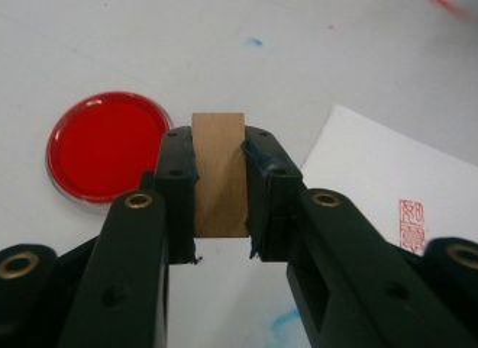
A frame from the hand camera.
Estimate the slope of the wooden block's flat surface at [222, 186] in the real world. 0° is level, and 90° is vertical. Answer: 23 degrees
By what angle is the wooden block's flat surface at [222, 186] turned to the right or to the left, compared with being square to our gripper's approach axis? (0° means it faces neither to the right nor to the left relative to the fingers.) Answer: 0 degrees
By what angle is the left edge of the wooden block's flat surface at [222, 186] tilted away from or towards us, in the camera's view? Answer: 4 degrees towards us
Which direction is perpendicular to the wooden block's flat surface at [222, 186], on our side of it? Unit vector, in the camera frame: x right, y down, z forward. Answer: [0.13, -0.01, -0.99]
